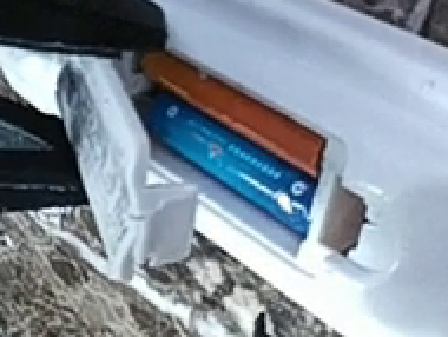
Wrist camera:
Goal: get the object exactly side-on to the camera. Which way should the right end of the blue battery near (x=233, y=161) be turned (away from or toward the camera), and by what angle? Turn it away from the camera by 35°.
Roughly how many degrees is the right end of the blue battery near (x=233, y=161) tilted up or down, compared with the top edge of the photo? Down by 32°.
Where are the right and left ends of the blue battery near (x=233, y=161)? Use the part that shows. (x=318, y=214) and (x=148, y=107)
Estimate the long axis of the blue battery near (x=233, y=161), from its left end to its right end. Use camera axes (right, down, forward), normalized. x=0.69, y=0.45, z=-0.57
